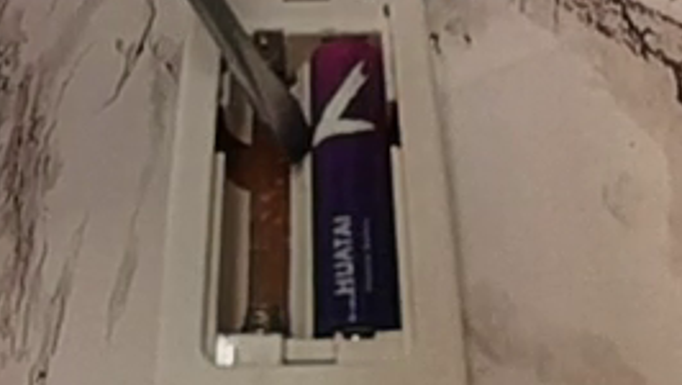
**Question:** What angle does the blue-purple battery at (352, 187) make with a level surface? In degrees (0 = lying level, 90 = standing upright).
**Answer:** 2°

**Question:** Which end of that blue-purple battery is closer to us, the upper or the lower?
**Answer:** lower

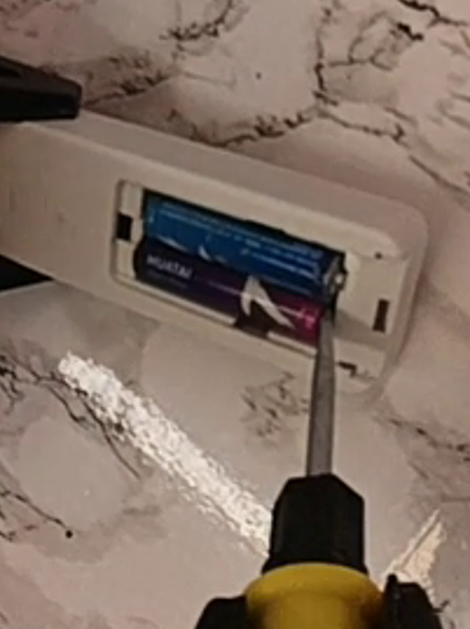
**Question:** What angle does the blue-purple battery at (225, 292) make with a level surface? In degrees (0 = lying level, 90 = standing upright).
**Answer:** 5°

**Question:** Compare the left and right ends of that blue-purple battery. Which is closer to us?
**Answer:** right

